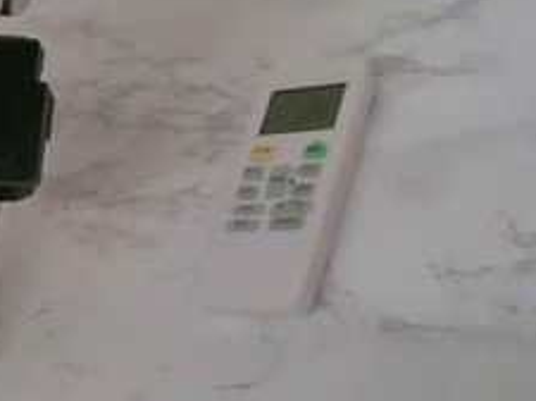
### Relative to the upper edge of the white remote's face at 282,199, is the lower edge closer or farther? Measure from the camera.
Closer

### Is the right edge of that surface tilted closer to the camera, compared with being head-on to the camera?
Yes

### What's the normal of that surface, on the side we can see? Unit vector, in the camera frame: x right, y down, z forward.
(-0.42, -0.58, -0.70)

